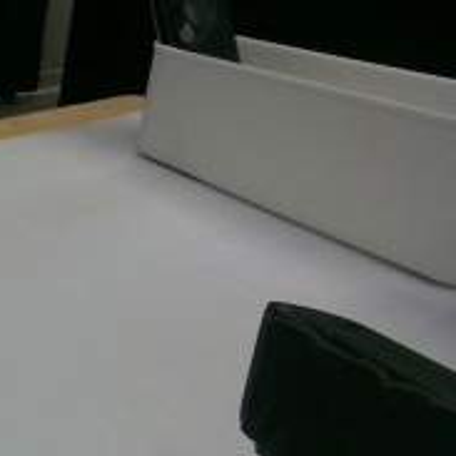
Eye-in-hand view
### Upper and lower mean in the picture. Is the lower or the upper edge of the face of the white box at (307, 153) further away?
the lower edge

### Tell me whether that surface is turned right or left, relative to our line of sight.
left

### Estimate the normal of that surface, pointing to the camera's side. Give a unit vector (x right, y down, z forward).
[-0.55, 0.28, -0.79]

